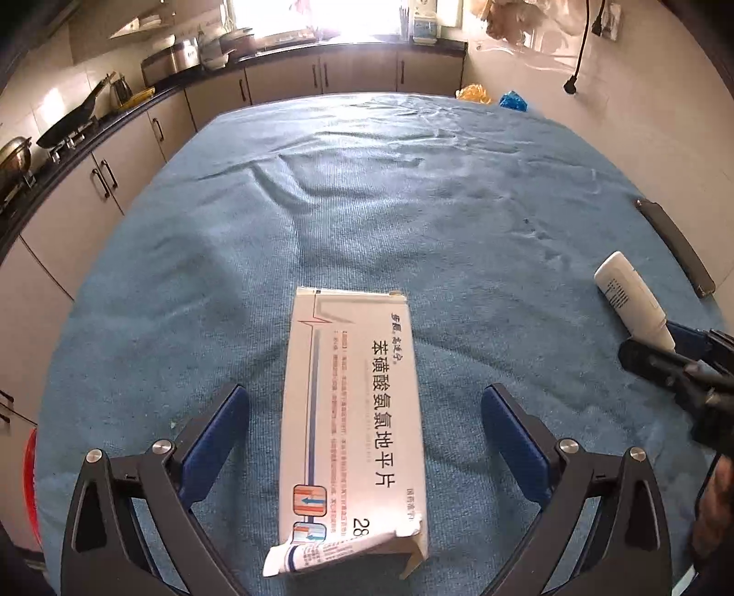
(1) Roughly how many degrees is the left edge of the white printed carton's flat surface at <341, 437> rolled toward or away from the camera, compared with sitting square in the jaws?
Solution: 1° toward
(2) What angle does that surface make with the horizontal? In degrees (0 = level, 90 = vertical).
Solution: 3°
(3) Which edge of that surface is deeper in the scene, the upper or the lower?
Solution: upper
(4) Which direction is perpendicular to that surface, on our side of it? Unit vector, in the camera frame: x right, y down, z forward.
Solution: x=0.04, y=-0.62, z=-0.78
